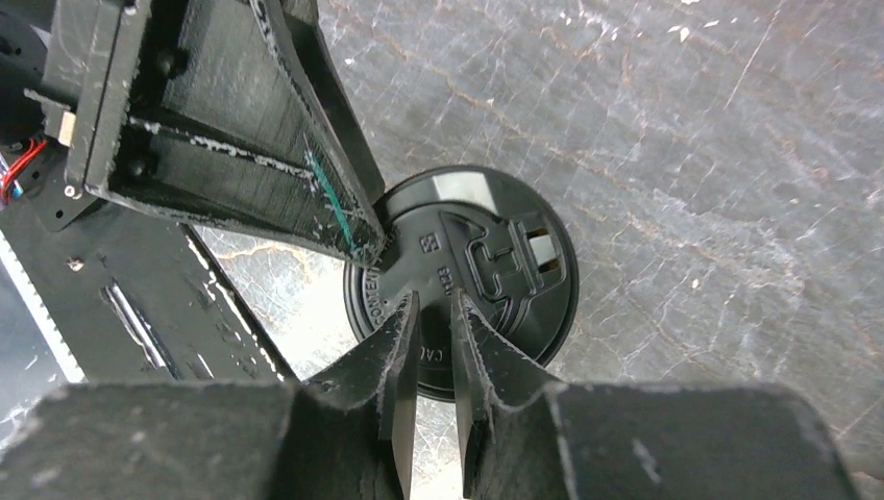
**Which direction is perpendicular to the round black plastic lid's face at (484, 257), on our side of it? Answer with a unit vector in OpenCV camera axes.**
[-0.15, -0.17, -0.97]

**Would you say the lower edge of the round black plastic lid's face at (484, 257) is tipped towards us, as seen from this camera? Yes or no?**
yes

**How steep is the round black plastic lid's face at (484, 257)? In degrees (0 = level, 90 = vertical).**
1°

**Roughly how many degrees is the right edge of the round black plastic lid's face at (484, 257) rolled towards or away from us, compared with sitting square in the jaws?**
9° towards us

